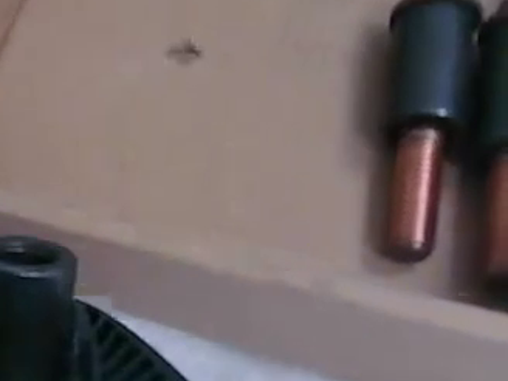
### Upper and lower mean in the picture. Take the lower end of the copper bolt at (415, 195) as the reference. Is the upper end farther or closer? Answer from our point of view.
farther

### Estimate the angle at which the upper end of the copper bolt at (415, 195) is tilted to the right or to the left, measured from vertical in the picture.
5 degrees to the right

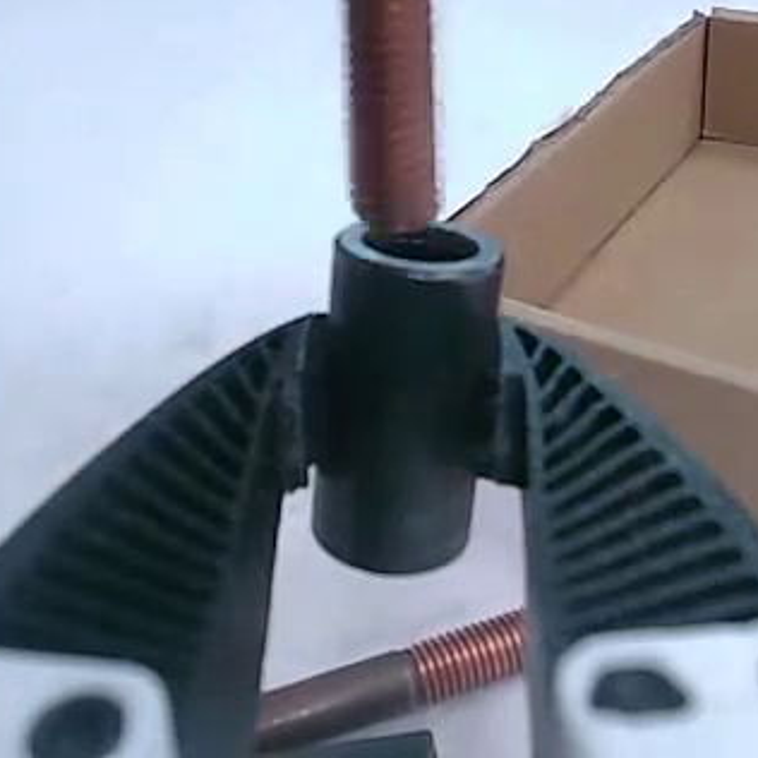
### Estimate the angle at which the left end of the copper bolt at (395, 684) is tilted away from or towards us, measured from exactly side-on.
7 degrees towards us

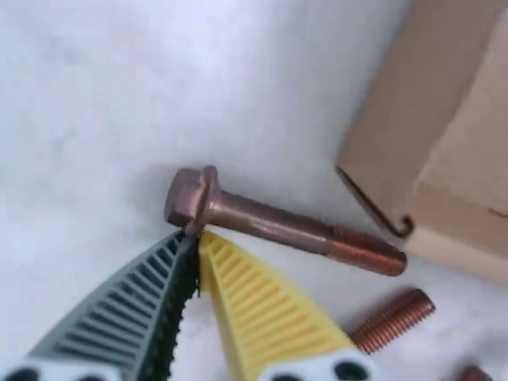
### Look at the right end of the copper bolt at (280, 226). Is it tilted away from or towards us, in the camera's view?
away from us

